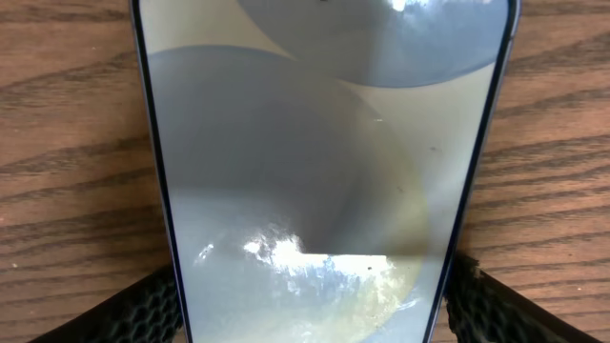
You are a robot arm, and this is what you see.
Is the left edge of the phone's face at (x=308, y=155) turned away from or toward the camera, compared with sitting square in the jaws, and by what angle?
0°
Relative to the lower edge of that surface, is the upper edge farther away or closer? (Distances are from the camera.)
closer
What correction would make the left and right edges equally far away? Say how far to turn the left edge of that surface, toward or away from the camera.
0°
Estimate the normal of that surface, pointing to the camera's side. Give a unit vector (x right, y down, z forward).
[0.00, 0.40, -0.91]
